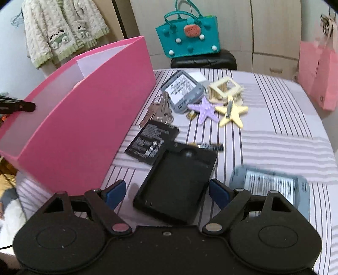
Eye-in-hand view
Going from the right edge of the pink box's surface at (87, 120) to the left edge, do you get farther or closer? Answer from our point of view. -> Closer.
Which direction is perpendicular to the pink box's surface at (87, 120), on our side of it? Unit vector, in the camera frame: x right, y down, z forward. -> x=0.95, y=0.08, z=-0.29
